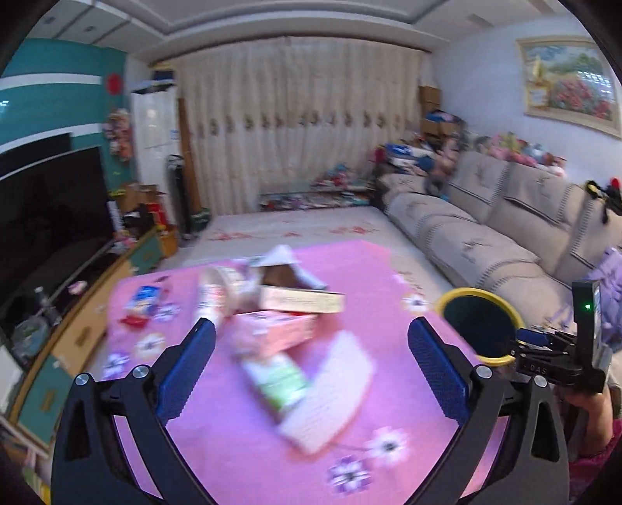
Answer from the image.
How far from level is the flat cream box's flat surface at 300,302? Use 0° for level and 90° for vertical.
50 degrees
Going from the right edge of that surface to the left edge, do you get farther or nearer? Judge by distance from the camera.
nearer
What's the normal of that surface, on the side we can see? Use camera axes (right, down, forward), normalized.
(0.33, -0.24, -0.91)
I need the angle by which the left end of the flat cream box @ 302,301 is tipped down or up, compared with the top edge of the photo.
up by 5 degrees
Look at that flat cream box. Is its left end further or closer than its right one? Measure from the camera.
closer
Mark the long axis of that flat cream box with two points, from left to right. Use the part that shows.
259,297 and 344,305
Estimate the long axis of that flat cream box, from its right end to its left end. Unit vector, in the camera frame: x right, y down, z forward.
(-0.94, -0.14, -0.31)
